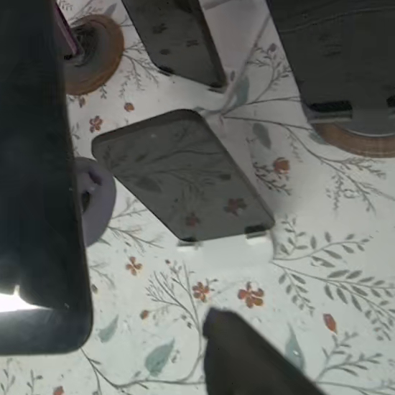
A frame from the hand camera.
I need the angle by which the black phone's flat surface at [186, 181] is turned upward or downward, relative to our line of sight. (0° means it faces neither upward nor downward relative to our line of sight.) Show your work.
Normal (right, down, forward): (0.09, 0.88, -0.47)
Result: 60° down
